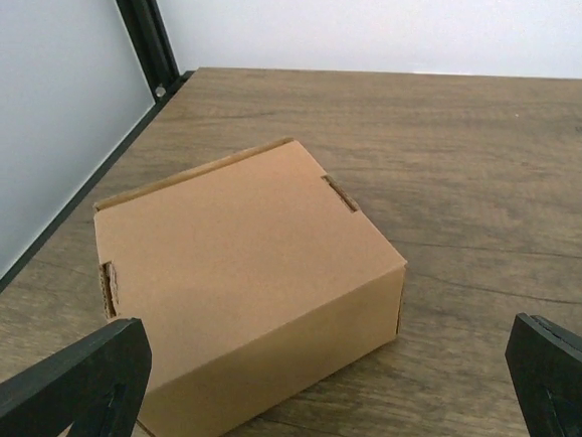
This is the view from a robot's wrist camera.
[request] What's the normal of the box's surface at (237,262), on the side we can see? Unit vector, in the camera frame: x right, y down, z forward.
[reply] [-0.12, -0.69, -0.71]
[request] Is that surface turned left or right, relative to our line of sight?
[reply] left
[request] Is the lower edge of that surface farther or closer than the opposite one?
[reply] closer
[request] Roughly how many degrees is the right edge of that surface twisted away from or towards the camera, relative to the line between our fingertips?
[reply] towards by 2 degrees
